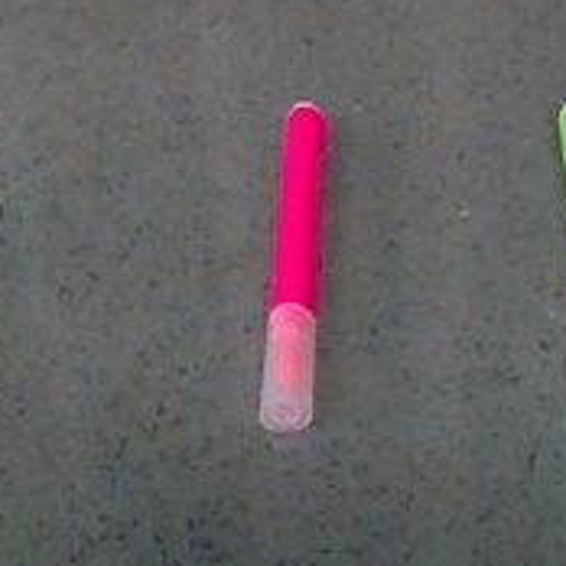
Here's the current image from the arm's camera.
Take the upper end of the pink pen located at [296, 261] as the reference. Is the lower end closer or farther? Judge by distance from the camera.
closer
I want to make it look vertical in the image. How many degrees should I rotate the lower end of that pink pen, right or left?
turn it 4° right
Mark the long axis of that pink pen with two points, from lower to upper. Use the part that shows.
[283, 431] and [308, 102]
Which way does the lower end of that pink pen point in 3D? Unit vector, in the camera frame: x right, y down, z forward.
(-0.06, 0.76, -0.65)
